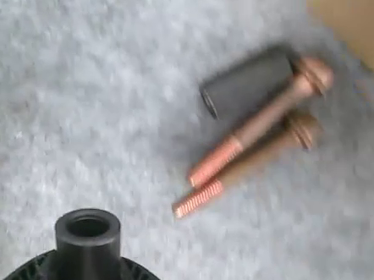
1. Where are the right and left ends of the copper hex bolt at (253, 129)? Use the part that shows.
(327, 66) and (190, 183)
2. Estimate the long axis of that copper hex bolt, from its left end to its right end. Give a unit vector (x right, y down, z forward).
[0.73, -0.67, -0.14]
